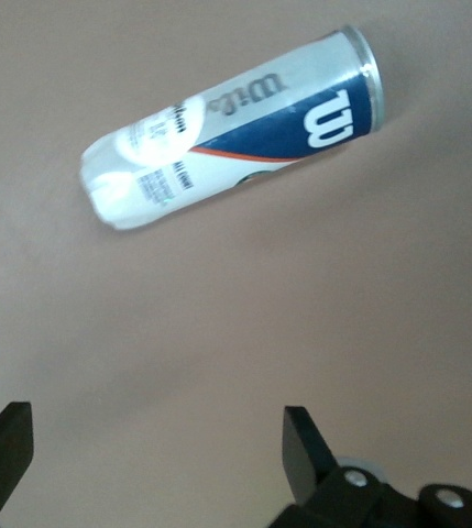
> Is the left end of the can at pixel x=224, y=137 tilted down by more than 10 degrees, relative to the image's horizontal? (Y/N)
Y
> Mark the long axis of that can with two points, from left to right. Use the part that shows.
x=91, y=202 and x=376, y=64
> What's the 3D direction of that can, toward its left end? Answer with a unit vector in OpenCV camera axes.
[-0.92, 0.38, 0.11]
